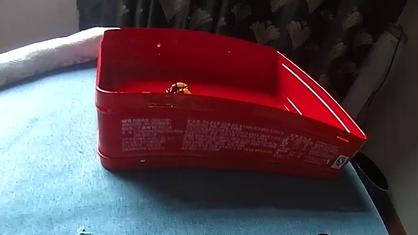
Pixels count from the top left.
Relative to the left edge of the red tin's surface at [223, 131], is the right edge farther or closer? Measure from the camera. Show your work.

Normal (right, down, forward): [0.27, 0.52, -0.81]
Result: farther

